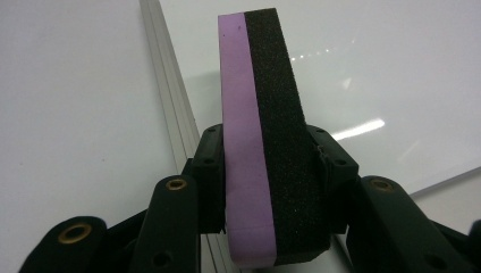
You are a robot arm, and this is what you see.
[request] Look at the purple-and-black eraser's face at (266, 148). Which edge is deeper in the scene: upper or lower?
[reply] upper
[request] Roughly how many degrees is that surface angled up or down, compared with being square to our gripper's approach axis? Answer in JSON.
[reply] {"direction": "up", "degrees": 44}
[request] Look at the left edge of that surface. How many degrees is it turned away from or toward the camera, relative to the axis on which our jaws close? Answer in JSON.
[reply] {"direction": "away", "degrees": 4}
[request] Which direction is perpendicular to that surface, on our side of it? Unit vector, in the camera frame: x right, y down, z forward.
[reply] x=-0.07, y=-0.45, z=-0.89
